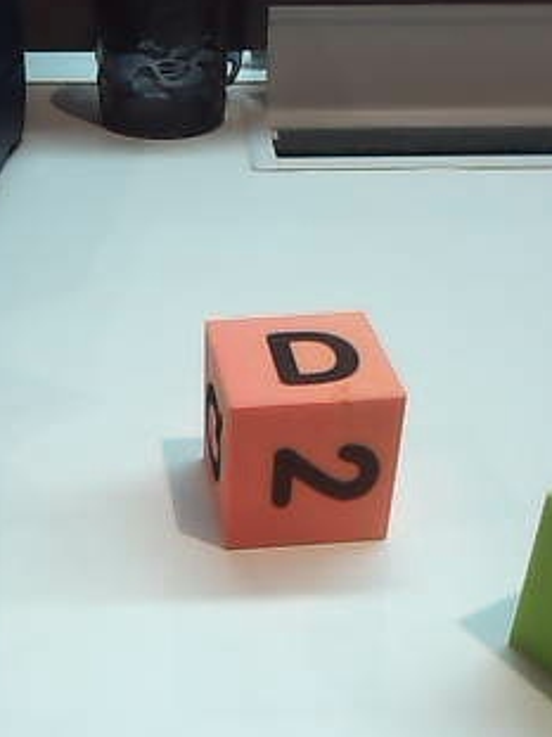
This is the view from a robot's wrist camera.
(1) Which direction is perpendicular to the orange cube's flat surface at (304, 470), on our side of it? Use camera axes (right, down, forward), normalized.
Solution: x=0.18, y=0.49, z=-0.85
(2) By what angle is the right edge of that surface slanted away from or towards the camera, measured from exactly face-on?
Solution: 14 degrees away from the camera
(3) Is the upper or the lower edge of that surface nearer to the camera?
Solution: the upper edge
